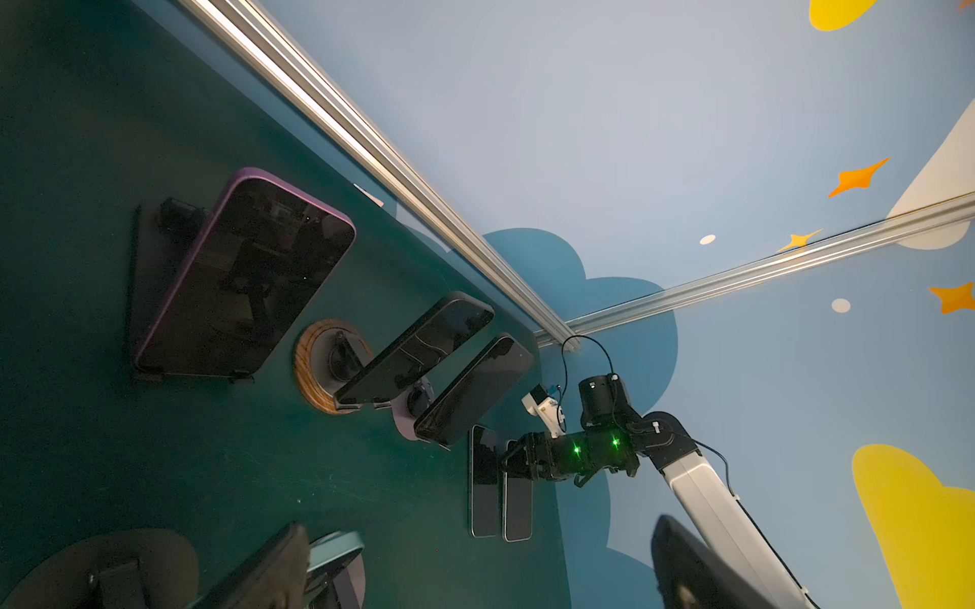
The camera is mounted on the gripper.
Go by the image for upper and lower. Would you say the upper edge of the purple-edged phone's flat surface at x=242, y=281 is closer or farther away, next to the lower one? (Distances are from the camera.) Closer
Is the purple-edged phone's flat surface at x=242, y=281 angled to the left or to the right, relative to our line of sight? Right
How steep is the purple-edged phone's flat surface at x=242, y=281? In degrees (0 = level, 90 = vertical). 65 degrees
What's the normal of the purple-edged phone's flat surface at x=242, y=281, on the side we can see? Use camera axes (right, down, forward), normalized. [0.49, 0.71, -0.51]
